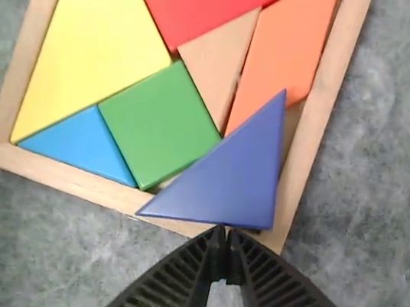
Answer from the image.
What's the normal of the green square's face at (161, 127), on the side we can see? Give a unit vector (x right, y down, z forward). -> x=-0.20, y=-0.08, z=-0.98
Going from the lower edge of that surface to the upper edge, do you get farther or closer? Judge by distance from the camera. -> Farther.
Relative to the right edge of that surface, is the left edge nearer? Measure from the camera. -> No.
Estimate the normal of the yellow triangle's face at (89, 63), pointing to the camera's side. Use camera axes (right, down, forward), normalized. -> x=-0.19, y=-0.07, z=-0.98
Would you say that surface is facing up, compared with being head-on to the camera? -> Yes.
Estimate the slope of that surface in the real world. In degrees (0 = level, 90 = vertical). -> 0°.
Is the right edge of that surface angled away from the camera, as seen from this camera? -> No.
